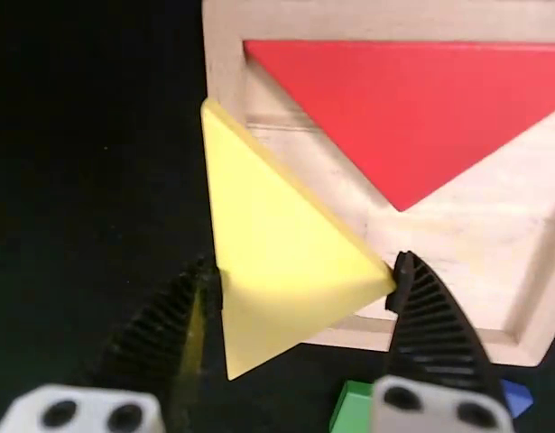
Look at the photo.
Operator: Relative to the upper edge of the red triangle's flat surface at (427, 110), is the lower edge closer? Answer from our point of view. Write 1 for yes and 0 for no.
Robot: 0
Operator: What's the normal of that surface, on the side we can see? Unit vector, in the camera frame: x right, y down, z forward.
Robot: [-0.03, 0.53, -0.85]
